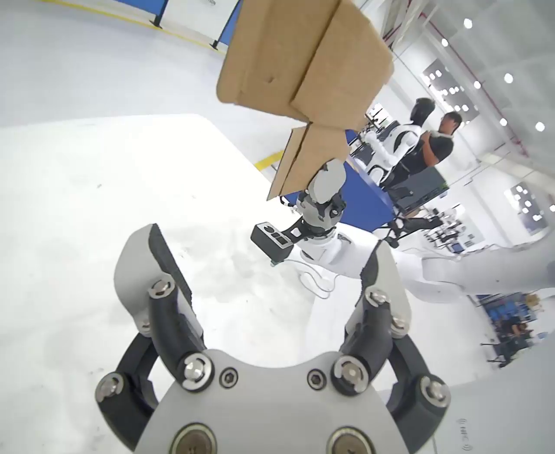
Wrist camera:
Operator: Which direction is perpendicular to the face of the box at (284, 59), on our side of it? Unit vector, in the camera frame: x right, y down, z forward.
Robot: x=0.60, y=0.66, z=-0.45
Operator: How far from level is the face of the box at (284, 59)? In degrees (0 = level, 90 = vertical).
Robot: 75 degrees
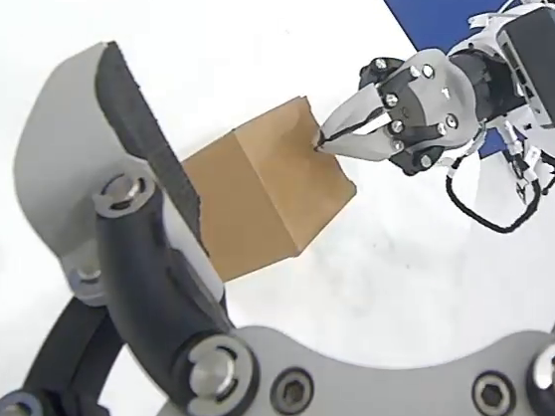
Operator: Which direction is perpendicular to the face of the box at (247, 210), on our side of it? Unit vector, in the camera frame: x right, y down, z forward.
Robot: x=-0.42, y=0.42, z=-0.80
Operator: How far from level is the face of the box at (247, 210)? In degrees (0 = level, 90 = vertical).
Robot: 82 degrees
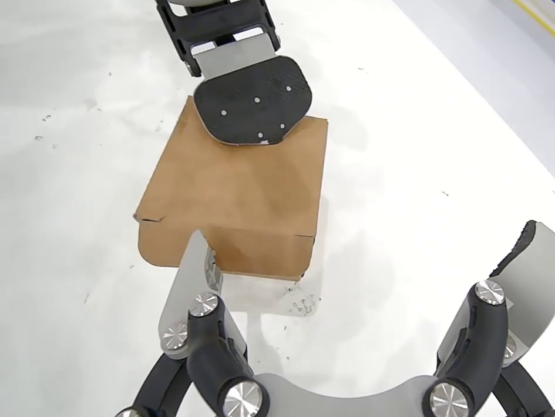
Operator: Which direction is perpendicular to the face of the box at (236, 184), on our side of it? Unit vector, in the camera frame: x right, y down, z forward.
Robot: x=-0.03, y=-0.45, z=-0.89
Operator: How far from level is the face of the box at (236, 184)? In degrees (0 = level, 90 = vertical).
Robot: 0 degrees
